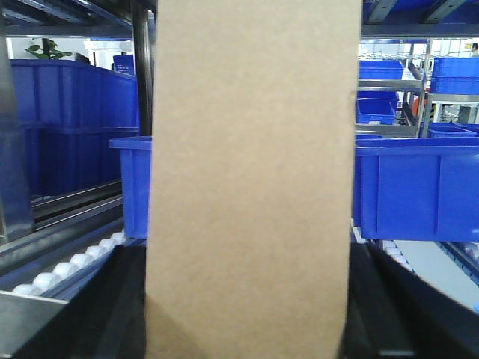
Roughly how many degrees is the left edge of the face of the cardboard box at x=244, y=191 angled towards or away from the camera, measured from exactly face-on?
Away by 3°
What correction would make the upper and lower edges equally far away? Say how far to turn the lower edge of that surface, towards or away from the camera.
Turn it towards the camera by 6°
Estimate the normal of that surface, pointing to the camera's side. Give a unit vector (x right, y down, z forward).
x=-0.06, y=0.07, z=-1.00
